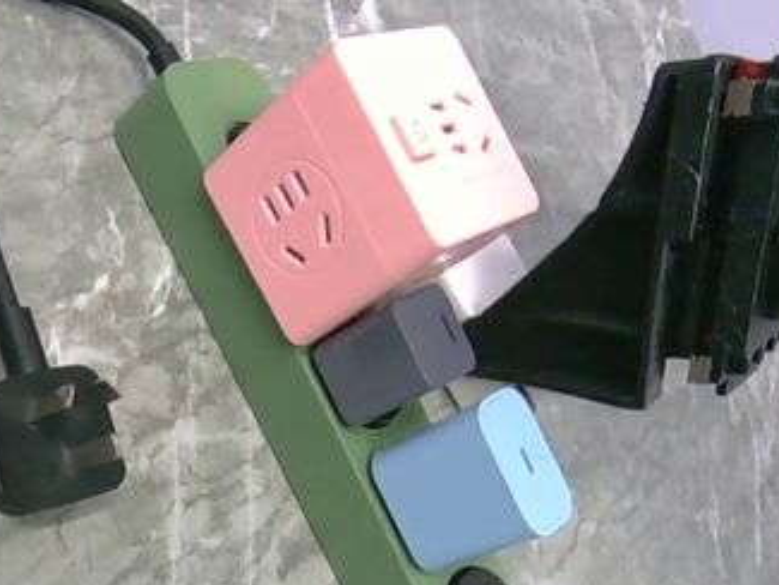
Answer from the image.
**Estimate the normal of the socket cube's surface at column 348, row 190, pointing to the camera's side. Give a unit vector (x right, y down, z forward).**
[-0.53, 0.21, -0.82]

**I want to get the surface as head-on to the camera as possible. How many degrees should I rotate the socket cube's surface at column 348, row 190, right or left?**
turn it right by 34°

